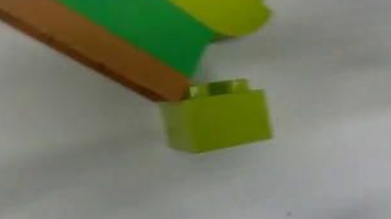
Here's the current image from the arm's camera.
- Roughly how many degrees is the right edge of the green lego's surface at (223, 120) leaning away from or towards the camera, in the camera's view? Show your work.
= Normal (right, down, forward): x=0.31, y=0.00, z=-0.95
Result: 21° away.
